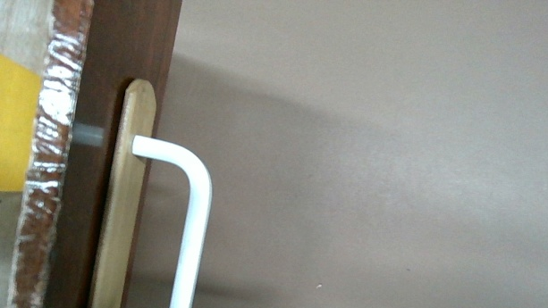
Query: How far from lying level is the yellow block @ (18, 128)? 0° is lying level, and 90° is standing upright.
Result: 2 deg
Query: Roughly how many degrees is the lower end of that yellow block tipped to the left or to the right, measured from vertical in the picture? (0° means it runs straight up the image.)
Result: 8 deg to the left
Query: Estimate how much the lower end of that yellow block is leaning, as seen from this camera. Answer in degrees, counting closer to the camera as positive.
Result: 6
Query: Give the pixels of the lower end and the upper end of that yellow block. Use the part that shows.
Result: (9, 191) and (27, 63)
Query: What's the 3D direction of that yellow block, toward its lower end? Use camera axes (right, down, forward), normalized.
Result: [-0.16, 0.97, -0.16]
